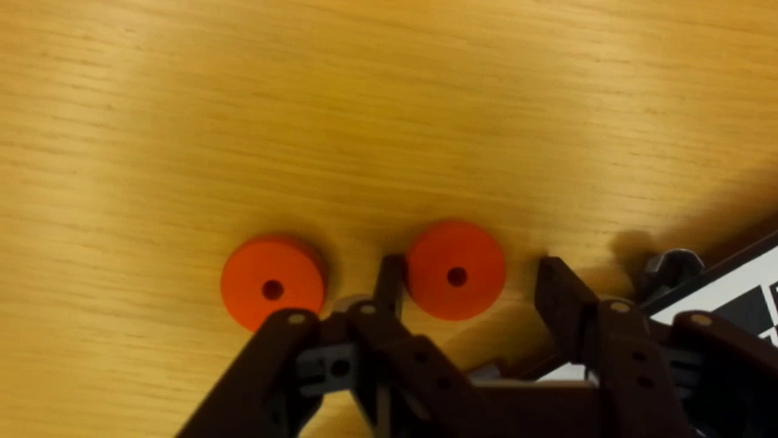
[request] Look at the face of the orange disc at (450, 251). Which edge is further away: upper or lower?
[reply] the lower edge
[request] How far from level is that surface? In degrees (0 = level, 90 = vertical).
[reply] 3 deg
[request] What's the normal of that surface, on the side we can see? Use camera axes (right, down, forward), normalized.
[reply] x=0.05, y=0.19, z=-0.98
